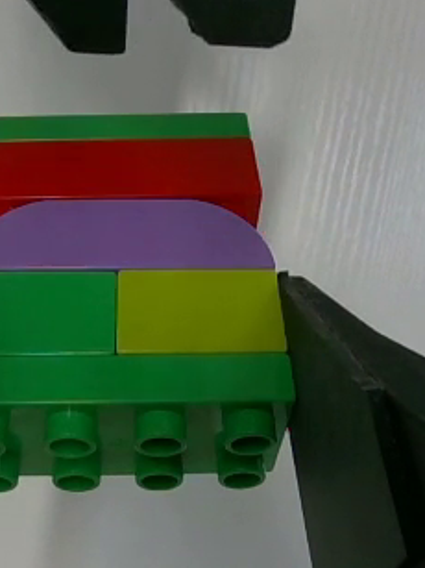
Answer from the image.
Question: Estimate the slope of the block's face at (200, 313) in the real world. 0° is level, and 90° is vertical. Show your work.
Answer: Normal (right, down, forward): x=0.07, y=-0.55, z=-0.83
Up: x=0.00, y=0.01, z=-1.00
Result: 35°

